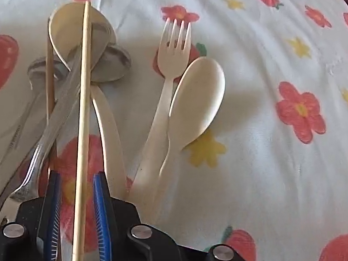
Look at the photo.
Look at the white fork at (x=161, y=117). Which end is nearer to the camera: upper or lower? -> lower
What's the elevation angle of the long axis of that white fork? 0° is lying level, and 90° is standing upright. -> 6°
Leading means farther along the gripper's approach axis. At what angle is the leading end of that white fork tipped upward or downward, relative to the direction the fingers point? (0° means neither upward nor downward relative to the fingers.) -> up by 39°
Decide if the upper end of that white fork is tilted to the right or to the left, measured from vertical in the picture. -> right
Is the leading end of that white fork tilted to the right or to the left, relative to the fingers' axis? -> right
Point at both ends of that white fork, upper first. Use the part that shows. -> (x=178, y=20) and (x=137, y=212)
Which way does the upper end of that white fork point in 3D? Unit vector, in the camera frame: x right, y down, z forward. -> (0.14, -0.79, 0.60)
